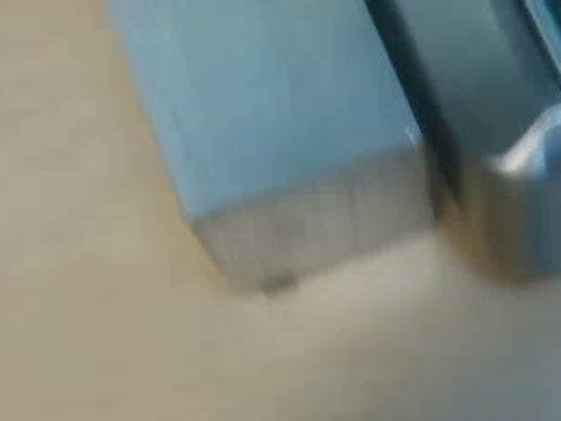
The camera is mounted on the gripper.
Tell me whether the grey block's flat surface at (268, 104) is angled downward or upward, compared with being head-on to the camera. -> up
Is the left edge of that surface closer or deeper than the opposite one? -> deeper
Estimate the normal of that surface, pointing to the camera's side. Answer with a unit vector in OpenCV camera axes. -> x=-0.18, y=-0.41, z=-0.90
